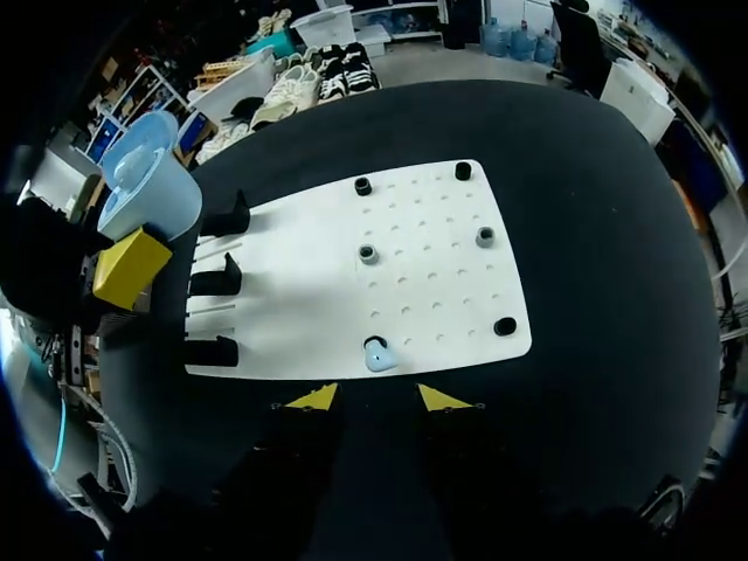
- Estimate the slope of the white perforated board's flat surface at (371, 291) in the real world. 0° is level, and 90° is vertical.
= 0°
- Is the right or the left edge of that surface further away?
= Left
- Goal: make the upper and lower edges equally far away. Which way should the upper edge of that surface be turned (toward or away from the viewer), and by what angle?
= Turn it toward the viewer by 16°
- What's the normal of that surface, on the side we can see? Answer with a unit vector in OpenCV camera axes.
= x=-0.22, y=-0.31, z=-0.93
